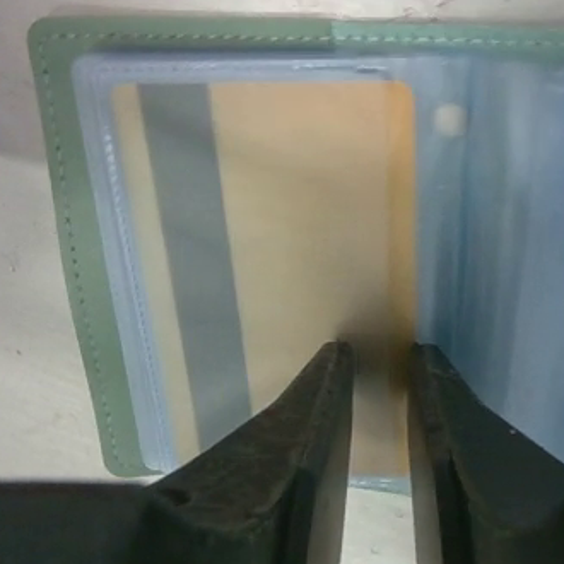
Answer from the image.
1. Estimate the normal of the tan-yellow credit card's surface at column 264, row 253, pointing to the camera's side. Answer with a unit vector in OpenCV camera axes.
(-0.26, 0.43, -0.86)
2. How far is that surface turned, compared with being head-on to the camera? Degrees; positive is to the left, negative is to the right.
18
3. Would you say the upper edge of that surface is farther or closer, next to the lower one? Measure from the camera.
closer
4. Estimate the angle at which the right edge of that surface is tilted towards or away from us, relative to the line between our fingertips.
towards us by 8°
